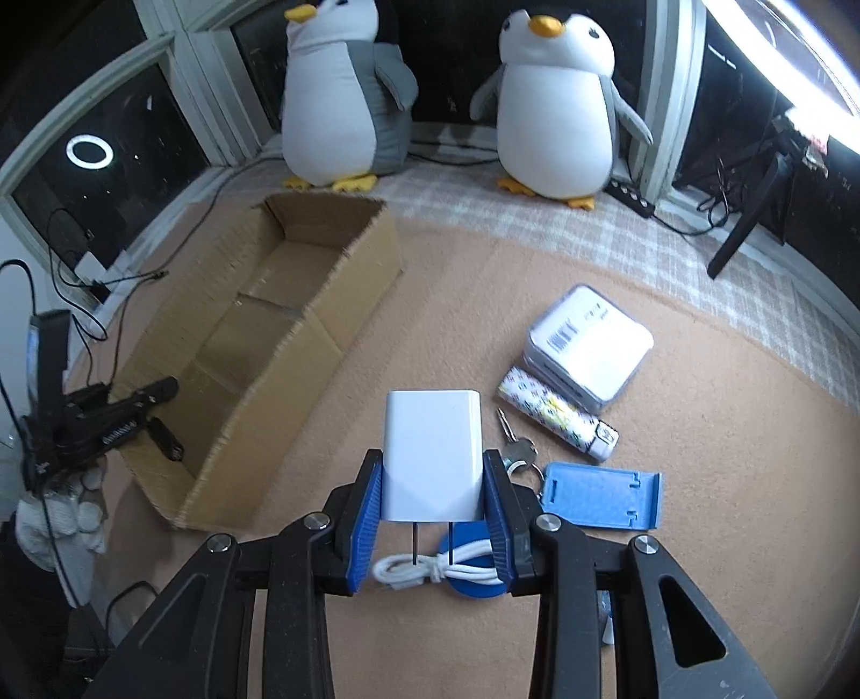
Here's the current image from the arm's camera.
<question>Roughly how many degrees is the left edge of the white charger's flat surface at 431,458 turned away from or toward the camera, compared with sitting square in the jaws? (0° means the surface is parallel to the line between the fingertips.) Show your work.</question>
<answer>Normal (right, down, forward): (-0.06, -0.50, -0.86)
Line between the fingertips: (1.00, 0.00, 0.00)
Result: away by 3°</answer>
